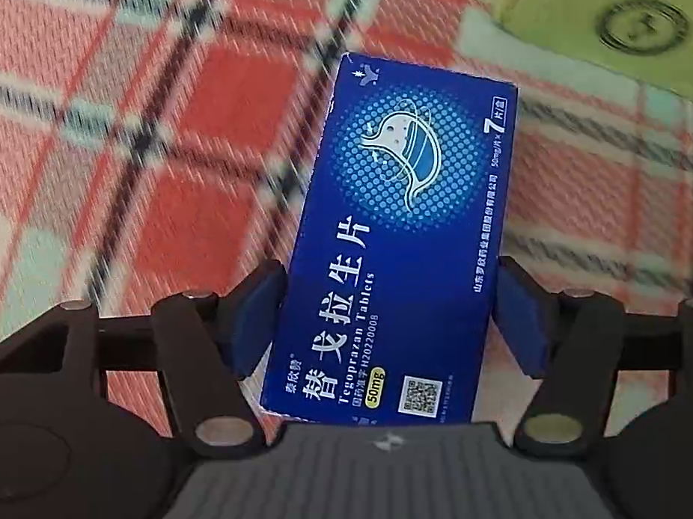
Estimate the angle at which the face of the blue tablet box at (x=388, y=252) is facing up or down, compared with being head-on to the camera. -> up by 11°
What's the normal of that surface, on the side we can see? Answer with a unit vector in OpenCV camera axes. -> [-0.02, -0.18, -0.98]
